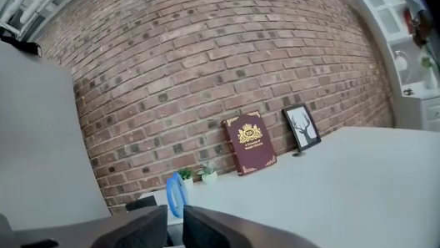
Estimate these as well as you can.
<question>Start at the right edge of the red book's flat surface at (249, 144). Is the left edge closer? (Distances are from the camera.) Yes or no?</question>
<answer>Yes</answer>
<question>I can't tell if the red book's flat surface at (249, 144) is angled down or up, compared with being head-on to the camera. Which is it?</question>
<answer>Up</answer>
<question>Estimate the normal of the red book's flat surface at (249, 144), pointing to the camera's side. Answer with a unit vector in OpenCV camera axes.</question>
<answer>(0.17, -0.29, -0.94)</answer>
